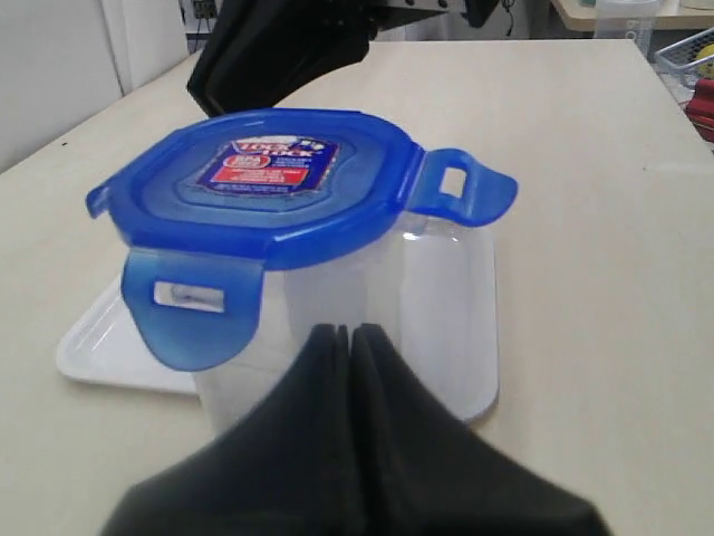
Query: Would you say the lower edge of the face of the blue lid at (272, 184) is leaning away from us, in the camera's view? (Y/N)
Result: N
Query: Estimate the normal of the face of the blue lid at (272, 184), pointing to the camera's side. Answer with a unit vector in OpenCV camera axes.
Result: (-0.05, -0.80, -0.60)
